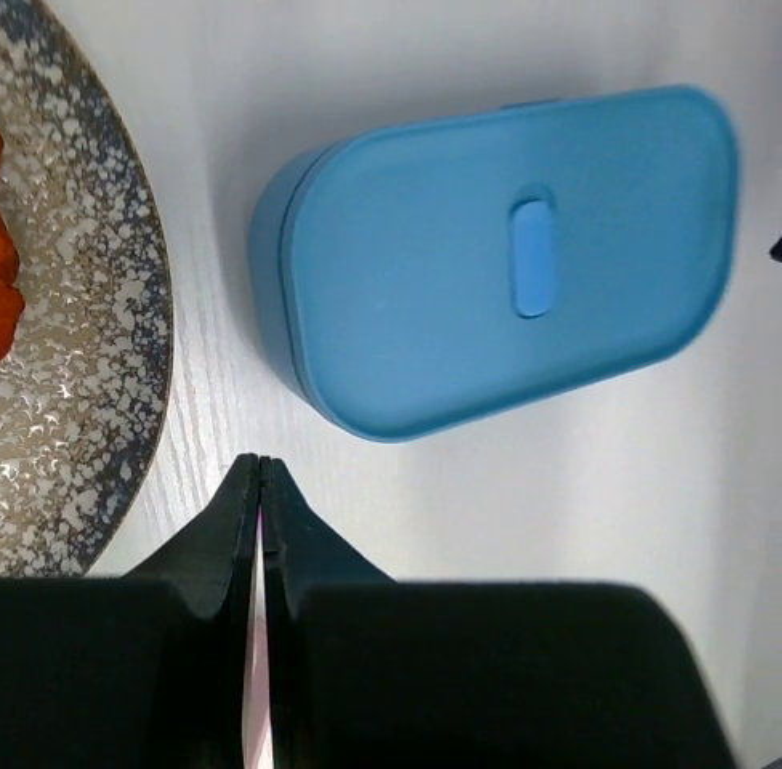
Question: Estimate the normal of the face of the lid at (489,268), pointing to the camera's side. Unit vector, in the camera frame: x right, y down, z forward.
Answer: (0.51, 0.23, -0.83)

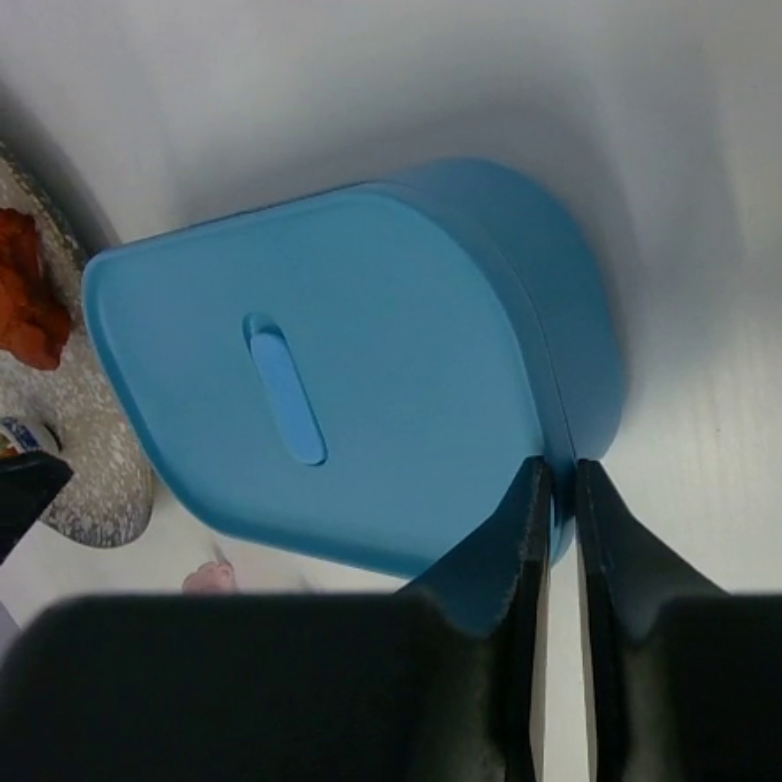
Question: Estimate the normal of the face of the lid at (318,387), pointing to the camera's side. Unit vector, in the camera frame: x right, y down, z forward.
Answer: (-0.66, 0.42, -0.63)

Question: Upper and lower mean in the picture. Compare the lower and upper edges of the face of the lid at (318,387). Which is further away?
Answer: the lower edge

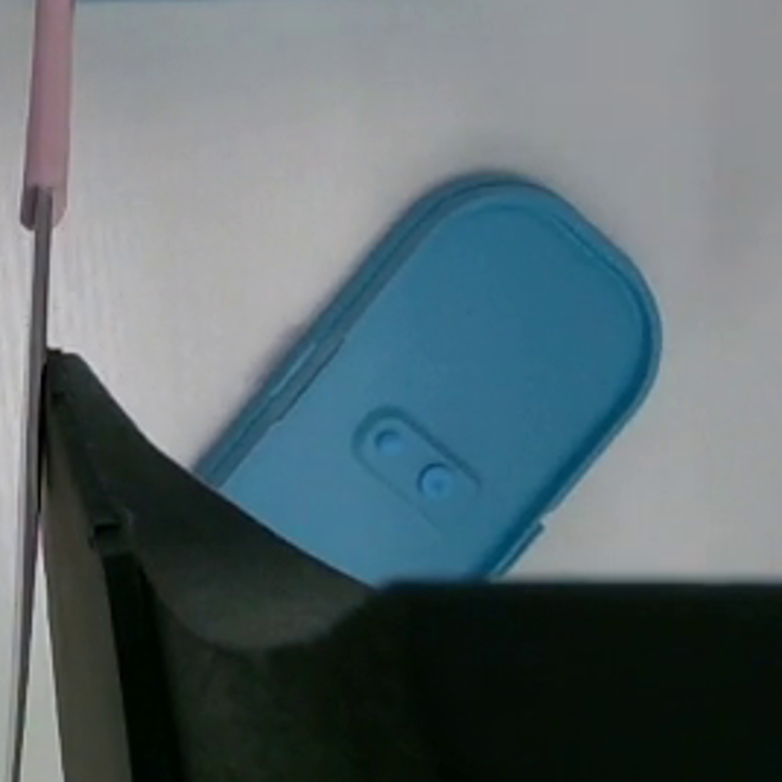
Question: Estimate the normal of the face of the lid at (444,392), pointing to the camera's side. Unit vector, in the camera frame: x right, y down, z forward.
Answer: (0.43, 0.25, -0.87)

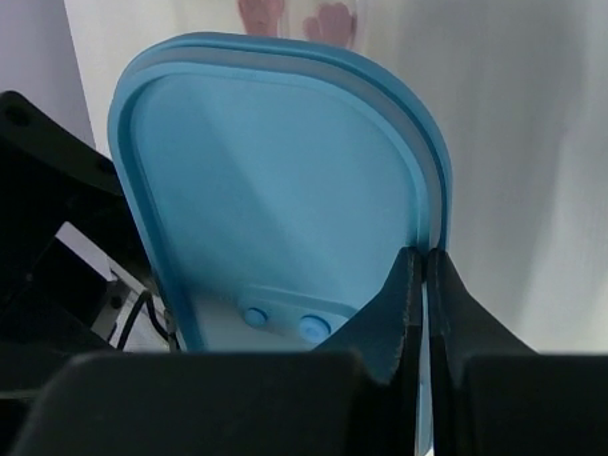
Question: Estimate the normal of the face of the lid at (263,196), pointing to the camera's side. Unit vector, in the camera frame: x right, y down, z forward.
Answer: (-0.43, 0.55, -0.71)

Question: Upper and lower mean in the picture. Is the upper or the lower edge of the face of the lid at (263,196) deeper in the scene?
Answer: the lower edge

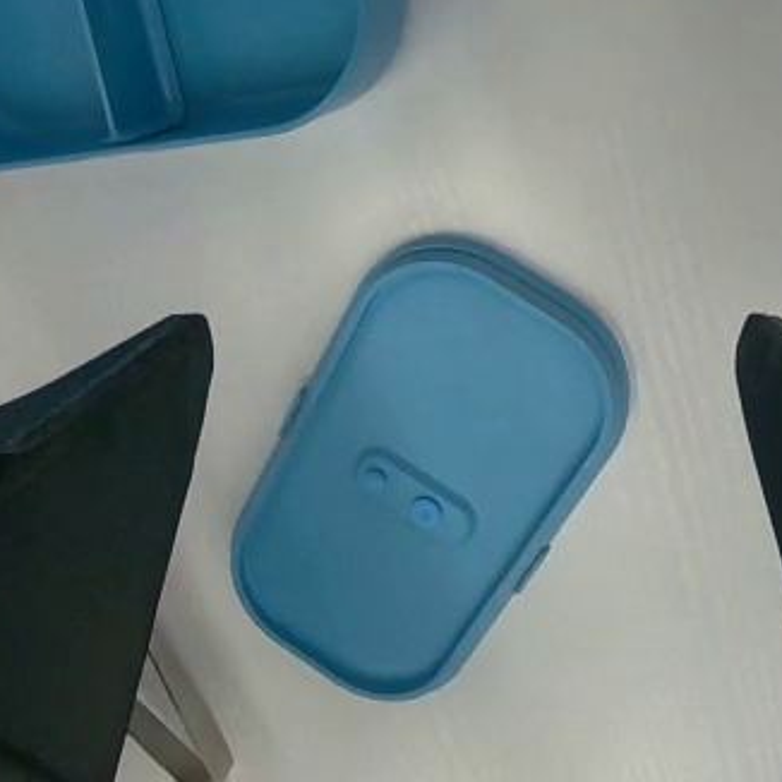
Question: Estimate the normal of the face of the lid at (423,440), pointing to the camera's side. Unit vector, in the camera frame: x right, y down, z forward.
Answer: (-0.37, 0.41, -0.83)

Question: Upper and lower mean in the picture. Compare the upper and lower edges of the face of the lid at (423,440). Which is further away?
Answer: the lower edge

